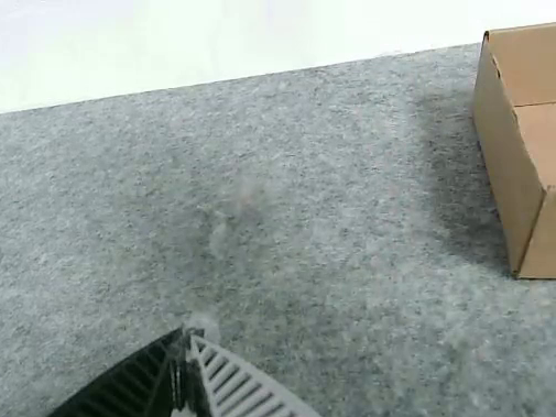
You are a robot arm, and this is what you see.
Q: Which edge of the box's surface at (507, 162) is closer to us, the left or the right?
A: Right
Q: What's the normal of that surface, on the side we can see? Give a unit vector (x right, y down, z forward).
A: (-0.99, -0.01, 0.13)
